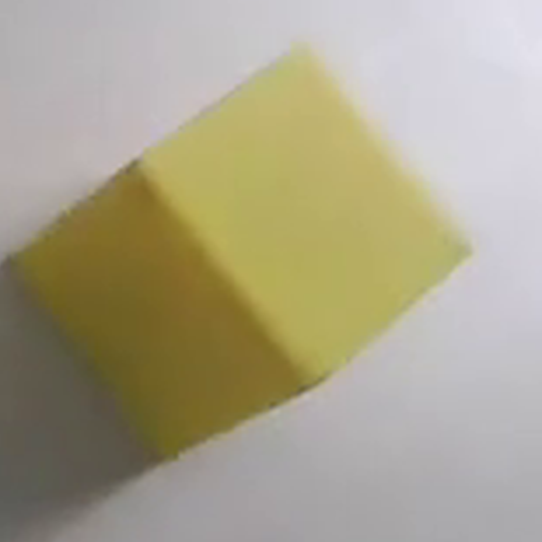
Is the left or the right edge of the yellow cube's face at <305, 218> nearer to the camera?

The left edge.

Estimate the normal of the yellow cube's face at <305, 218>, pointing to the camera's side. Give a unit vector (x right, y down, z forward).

x=0.52, y=-0.39, z=-0.76

